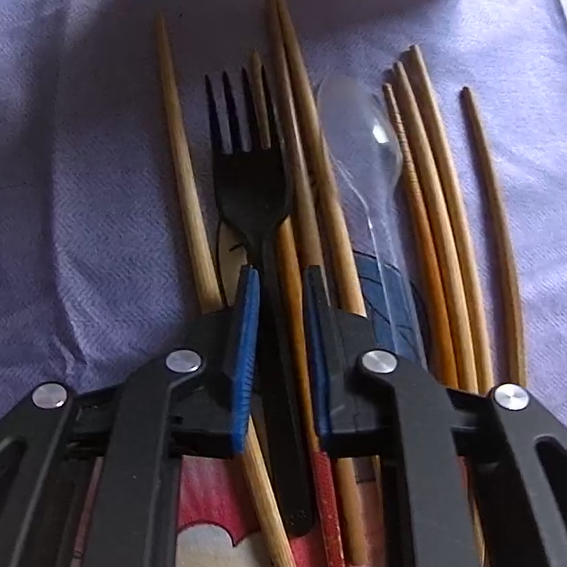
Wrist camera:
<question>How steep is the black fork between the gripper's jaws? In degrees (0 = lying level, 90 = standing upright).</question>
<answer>0°</answer>
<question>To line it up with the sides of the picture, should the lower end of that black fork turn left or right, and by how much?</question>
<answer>turn it 7° left</answer>
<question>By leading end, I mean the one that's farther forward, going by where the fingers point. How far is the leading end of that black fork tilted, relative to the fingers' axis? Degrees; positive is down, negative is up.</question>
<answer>-62</answer>
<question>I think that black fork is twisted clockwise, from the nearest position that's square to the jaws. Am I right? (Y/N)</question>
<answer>N</answer>
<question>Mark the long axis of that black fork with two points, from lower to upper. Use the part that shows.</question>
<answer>(300, 535) and (240, 69)</answer>
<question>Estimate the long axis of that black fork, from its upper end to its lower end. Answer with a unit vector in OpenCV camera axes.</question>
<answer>(0.13, 0.99, 0.03)</answer>
